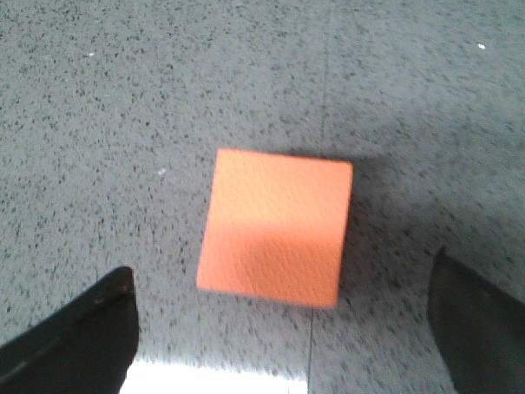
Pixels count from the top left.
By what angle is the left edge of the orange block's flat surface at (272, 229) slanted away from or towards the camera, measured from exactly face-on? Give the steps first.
Normal (right, down, forward): [-0.14, -0.21, -0.97]
Result: 7 degrees away.

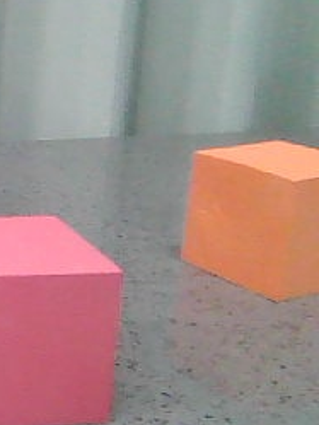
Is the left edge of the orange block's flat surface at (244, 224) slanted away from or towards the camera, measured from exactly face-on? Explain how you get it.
Normal (right, down, forward): [-0.72, 0.13, -0.68]
Result: Away.

